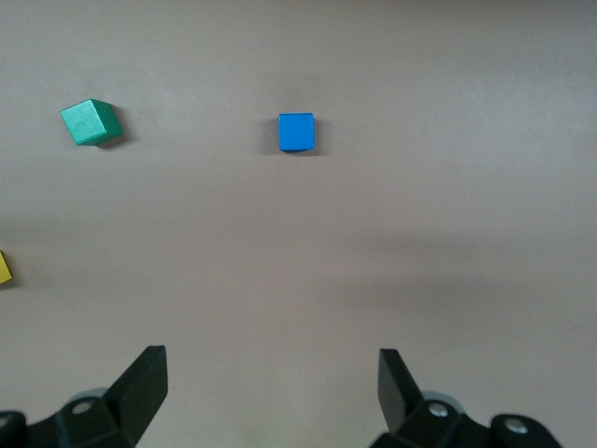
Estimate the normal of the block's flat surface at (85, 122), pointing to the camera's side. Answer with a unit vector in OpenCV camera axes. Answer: (0.00, 0.16, -0.99)
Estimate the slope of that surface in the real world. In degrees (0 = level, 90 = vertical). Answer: 2°
